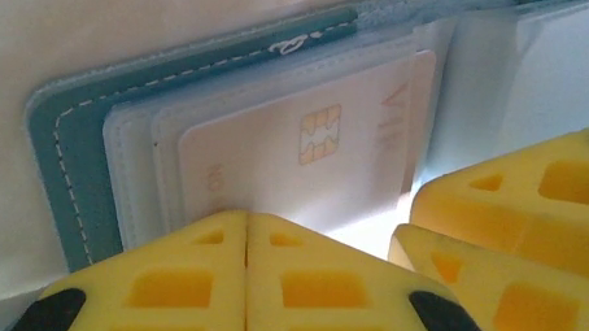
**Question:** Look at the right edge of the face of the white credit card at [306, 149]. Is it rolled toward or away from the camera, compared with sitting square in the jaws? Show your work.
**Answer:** Normal (right, down, forward): (0.53, 0.56, -0.64)
Line between the fingertips: (1.00, 0.00, 0.09)
Result: Away.

